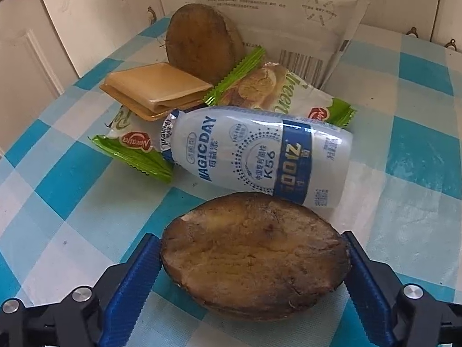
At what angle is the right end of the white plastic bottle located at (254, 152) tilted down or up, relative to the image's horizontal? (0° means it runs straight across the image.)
Down by 13°.
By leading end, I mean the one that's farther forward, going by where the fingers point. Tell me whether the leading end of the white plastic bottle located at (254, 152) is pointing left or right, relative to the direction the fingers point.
Left.
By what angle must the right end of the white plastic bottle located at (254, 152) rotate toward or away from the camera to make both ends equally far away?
Turn it away from the camera by 21°.
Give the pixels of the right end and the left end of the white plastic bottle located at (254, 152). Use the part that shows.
(346, 174) and (161, 131)
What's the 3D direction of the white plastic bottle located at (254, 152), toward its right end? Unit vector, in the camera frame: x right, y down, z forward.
(0.89, 0.24, -0.38)
